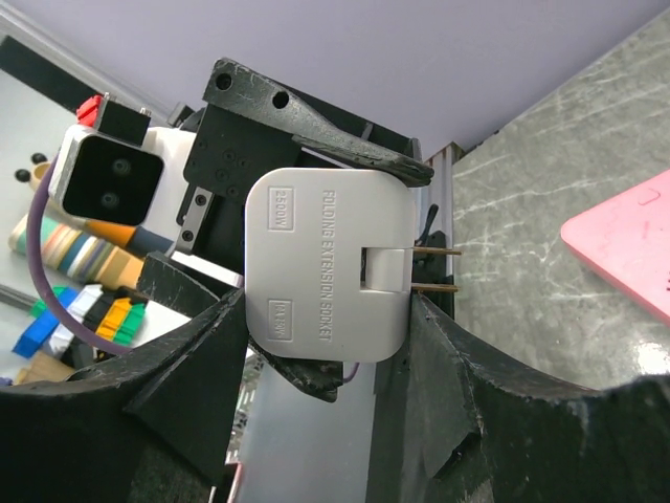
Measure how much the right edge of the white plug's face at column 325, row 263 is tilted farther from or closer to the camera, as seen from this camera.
6° closer
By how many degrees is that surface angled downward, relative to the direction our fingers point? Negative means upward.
-45
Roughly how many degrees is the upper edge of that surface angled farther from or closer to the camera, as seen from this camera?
7° closer
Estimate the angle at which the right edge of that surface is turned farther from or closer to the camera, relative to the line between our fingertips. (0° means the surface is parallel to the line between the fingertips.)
3° closer
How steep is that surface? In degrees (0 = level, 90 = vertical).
67°
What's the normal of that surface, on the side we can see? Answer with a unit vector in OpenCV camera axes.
[-0.08, 0.09, -0.99]
